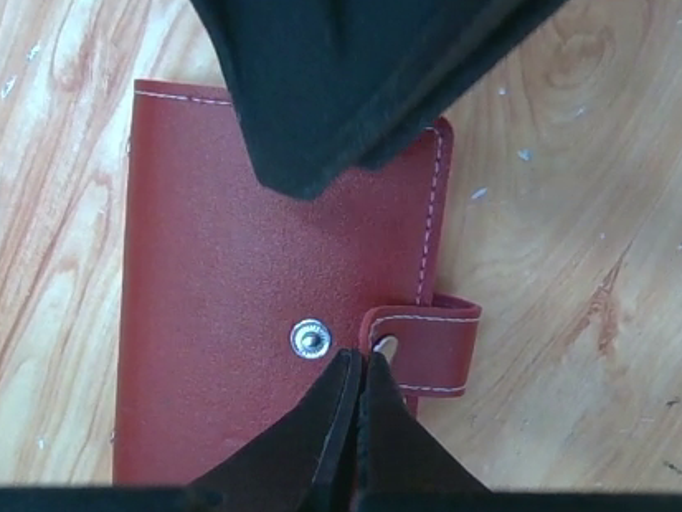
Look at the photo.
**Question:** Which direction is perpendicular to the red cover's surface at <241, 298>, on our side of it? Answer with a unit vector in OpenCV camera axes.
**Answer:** (-0.22, 0.15, -0.96)

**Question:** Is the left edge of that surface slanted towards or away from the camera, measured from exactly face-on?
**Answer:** away

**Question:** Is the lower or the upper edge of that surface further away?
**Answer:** lower

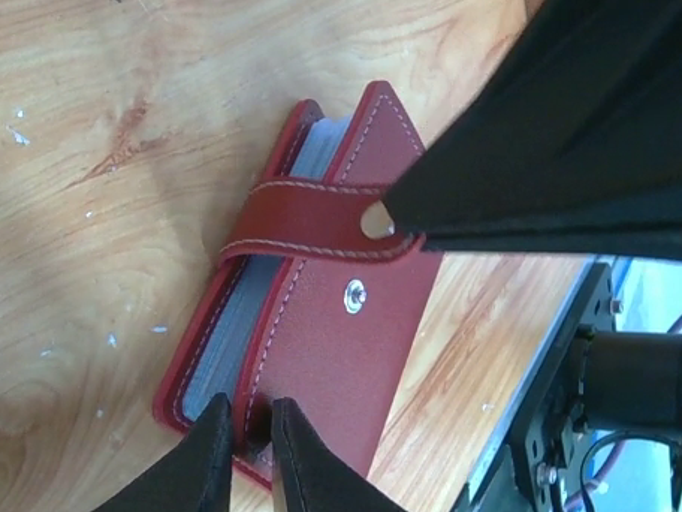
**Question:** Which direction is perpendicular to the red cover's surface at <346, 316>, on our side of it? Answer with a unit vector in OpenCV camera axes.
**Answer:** (0.84, 0.05, -0.54)

